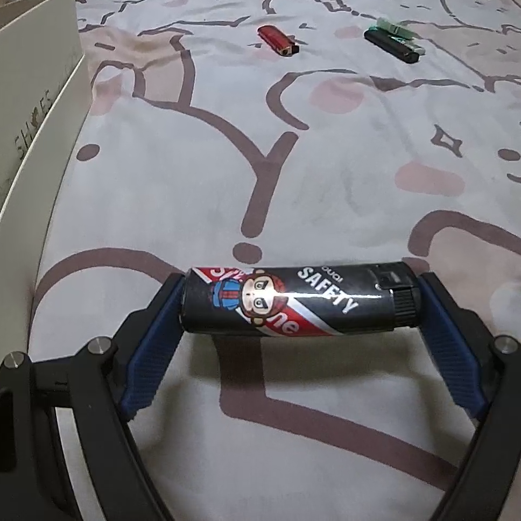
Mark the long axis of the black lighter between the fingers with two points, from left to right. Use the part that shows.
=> [180, 301] and [419, 293]
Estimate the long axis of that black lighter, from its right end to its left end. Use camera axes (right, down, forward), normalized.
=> (-0.99, 0.02, 0.12)
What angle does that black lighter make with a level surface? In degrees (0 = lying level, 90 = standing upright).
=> 2°
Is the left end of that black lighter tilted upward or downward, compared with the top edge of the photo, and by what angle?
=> 2° down
